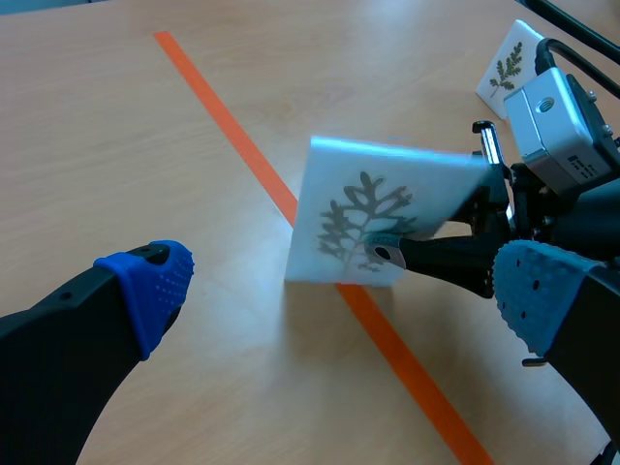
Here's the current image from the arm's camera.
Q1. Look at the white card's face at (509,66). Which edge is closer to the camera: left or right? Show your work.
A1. Normal (right, down, forward): [-0.88, 0.13, -0.45]
Result: Right

